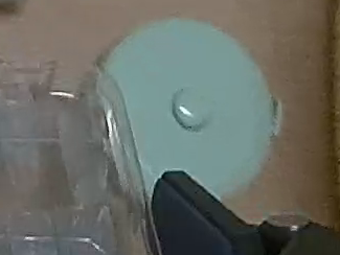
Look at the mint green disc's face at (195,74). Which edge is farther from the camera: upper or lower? upper
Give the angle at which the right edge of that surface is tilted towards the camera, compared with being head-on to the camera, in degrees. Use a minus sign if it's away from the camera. -25
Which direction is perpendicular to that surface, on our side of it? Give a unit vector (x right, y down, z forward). (0.39, -0.19, -0.90)
